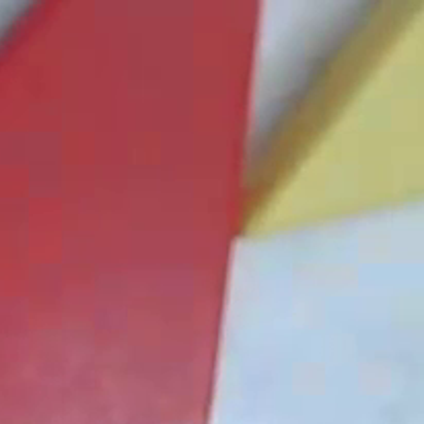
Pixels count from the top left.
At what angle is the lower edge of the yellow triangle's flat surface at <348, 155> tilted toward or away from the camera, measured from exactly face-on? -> Away by 4°
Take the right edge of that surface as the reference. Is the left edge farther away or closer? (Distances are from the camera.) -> Closer
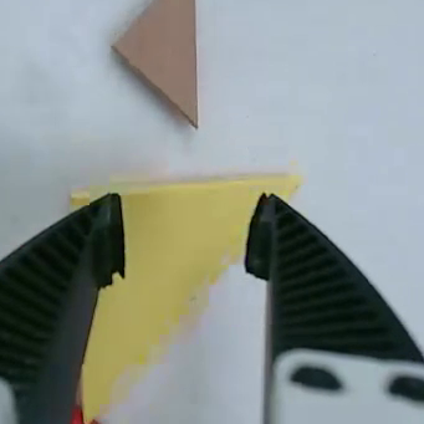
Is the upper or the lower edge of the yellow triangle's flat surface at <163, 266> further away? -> Lower
